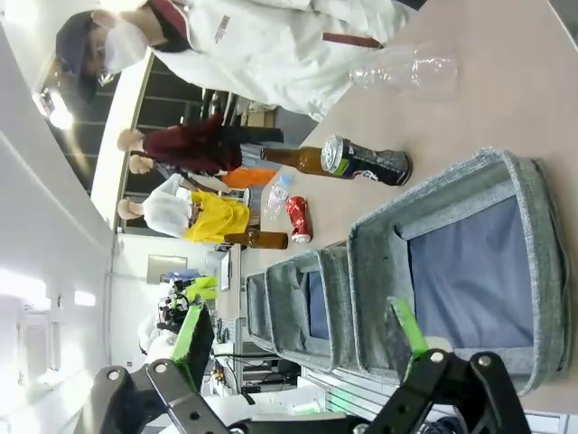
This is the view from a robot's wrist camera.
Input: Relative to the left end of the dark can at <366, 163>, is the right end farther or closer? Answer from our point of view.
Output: Farther
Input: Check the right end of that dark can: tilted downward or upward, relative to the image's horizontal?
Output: Down
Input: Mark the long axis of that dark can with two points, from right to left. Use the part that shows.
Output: <411, 174> and <321, 153>
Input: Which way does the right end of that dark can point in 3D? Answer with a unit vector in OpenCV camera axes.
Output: [0.96, 0.14, 0.26]
